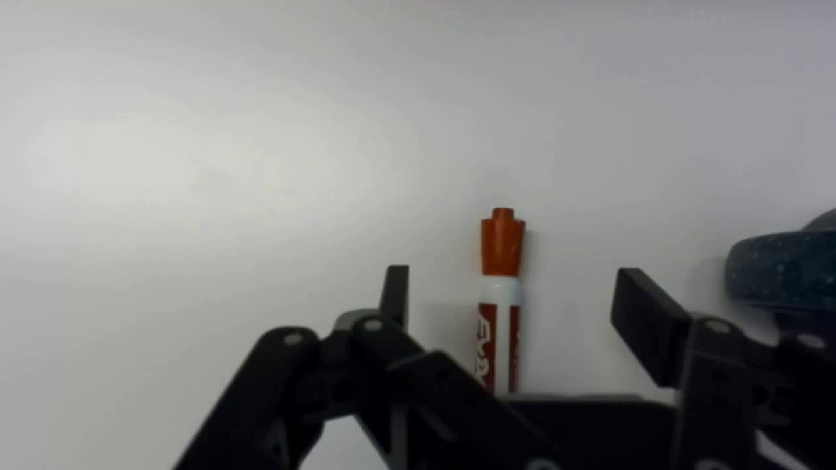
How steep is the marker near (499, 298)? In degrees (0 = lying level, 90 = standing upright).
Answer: 4°
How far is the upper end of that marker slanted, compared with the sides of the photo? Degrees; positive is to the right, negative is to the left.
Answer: 3
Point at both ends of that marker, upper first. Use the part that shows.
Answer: (504, 207) and (493, 393)
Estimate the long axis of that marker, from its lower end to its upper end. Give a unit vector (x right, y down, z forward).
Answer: x=0.09, y=-0.98, z=0.17
